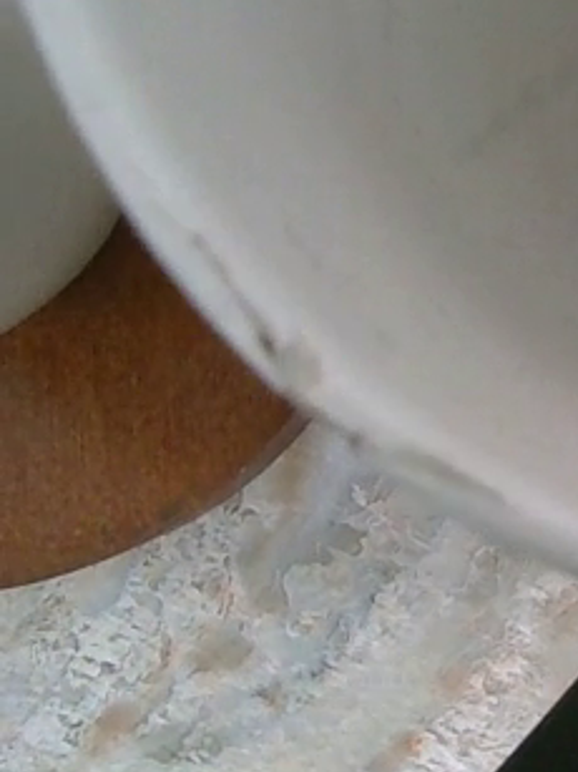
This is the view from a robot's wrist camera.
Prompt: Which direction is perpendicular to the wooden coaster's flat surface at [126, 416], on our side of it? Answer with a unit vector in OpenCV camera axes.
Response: [-0.31, 0.13, -0.94]

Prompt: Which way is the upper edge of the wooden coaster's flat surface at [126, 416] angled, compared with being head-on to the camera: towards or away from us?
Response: Towards us

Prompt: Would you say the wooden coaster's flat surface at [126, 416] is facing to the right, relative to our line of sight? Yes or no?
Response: No

